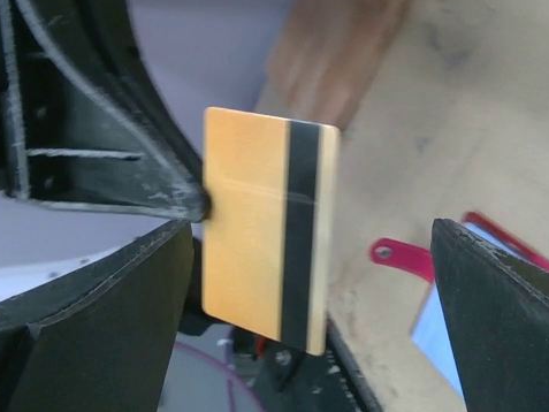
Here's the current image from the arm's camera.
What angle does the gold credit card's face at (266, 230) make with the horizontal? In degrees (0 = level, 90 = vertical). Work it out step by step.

Normal (right, down, forward): x=-0.47, y=0.30, z=-0.83
Up: x=-0.87, y=-0.15, z=-0.47
Result: 41 degrees.

